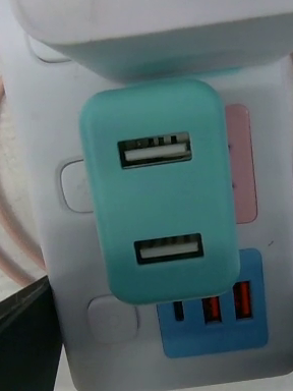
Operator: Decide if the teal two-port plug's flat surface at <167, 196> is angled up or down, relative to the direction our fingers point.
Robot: up
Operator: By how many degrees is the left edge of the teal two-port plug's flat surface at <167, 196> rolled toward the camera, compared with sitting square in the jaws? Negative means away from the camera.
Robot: 4
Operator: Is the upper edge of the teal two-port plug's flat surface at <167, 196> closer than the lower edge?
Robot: yes
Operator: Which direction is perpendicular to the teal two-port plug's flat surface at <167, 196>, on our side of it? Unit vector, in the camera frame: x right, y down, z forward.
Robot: (-0.02, 0.15, -0.99)
